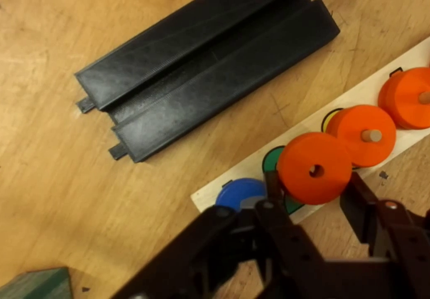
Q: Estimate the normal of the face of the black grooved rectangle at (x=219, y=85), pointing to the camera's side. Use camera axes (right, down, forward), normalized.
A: x=-0.05, y=0.02, z=-1.00
